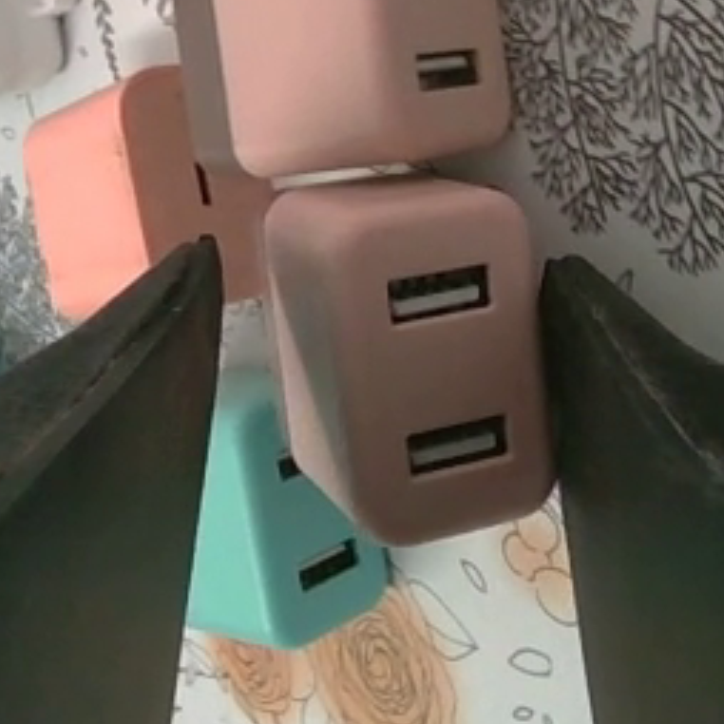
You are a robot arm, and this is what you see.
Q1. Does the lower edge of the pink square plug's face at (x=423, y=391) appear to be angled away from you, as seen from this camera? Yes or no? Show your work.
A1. Normal (right, down, forward): [0.19, 0.22, -0.96]
Result: Yes

